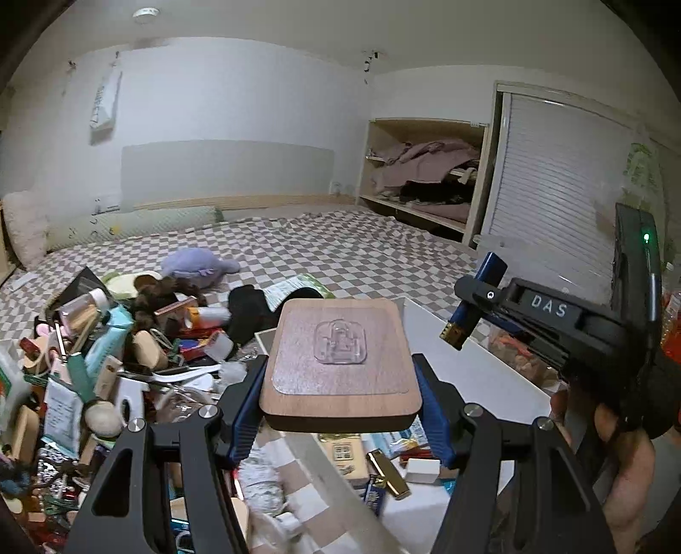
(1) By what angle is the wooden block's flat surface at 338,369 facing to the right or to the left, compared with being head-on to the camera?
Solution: Right by 1 degree.
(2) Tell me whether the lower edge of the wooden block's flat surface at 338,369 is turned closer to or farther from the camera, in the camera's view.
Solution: Closer.
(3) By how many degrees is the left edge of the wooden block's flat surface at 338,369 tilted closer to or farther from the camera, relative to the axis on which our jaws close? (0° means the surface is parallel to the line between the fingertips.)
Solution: 0 degrees.
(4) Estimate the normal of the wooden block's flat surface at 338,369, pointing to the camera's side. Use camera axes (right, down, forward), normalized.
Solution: (0.02, -0.79, -0.61)
